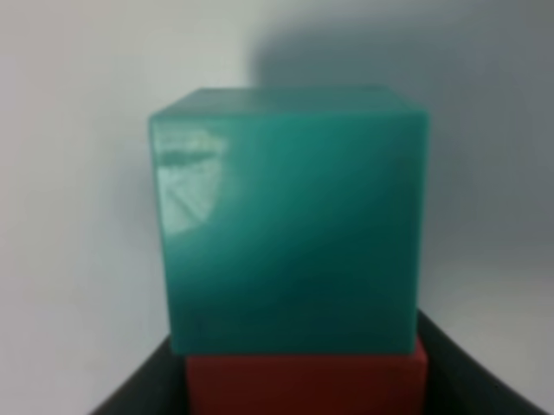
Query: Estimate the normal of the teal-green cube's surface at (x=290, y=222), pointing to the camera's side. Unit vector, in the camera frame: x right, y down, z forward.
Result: x=-0.05, y=0.33, z=-0.94
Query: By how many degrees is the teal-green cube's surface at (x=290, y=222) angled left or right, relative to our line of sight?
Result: 1 degree left
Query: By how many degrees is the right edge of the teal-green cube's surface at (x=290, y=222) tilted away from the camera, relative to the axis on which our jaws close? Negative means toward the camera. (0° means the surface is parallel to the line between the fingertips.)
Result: -3
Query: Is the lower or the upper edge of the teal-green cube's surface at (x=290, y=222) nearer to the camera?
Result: upper
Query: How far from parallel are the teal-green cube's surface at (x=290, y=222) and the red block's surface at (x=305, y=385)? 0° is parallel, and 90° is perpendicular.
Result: 1 degree
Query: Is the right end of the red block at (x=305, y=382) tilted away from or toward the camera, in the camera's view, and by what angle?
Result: 0 degrees
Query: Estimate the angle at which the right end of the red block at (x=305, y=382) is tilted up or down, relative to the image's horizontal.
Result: 0 degrees
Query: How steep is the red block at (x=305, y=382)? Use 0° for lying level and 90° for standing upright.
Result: 4 degrees
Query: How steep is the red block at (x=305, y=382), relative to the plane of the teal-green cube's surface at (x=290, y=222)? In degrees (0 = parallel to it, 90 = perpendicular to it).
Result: 1 degree
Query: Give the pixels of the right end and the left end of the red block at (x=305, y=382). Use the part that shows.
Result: (x=428, y=383) and (x=185, y=383)
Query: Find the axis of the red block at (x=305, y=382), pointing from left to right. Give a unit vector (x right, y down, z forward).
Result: x=1.00, y=-0.02, z=-0.05
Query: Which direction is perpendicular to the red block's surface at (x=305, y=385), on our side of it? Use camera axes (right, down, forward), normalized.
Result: x=-0.04, y=0.33, z=-0.94
